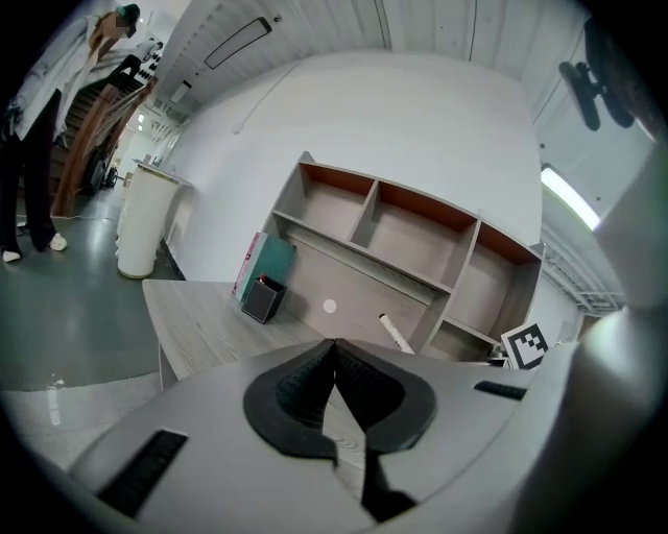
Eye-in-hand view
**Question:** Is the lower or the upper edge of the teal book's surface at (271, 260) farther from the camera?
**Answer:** lower

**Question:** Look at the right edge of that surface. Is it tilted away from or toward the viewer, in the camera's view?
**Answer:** away

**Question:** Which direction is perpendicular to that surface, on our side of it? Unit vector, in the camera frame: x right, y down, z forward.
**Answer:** (0.83, 0.42, -0.37)

